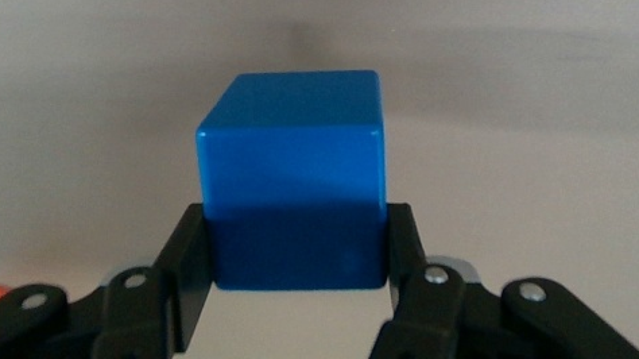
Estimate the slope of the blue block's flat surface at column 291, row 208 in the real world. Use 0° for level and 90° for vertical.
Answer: 12°
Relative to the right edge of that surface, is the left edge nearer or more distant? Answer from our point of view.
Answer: more distant
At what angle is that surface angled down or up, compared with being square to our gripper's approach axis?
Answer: down by 2°
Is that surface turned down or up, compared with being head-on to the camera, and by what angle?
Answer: down by 27°
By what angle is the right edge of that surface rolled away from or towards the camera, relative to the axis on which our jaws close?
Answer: towards the camera by 5°
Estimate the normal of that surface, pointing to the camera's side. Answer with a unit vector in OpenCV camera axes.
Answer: [-0.10, 0.41, -0.91]
